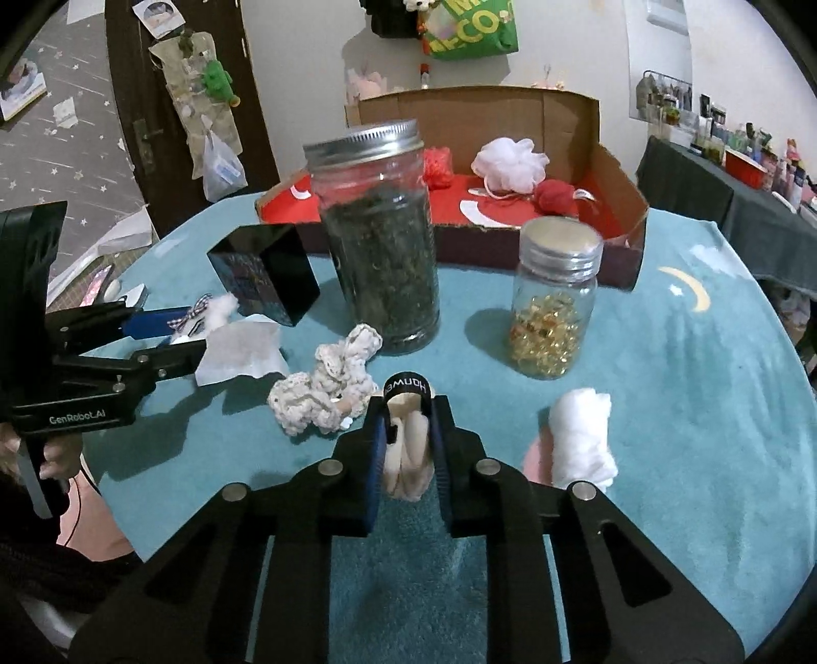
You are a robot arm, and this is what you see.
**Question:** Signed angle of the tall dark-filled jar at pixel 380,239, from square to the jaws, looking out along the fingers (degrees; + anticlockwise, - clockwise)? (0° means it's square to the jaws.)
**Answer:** 9

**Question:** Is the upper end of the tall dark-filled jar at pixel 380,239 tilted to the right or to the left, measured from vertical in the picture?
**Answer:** left

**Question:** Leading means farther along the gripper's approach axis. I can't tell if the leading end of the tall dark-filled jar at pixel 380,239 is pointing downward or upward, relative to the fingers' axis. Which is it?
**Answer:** down

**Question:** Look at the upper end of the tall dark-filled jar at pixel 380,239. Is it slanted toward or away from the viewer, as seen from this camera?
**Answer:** toward

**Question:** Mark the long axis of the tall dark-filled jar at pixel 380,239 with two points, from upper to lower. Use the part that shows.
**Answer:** 358,127 and 404,352

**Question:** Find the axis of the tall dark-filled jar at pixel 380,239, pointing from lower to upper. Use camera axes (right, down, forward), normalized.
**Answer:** x=-0.14, y=-0.73, z=-0.67

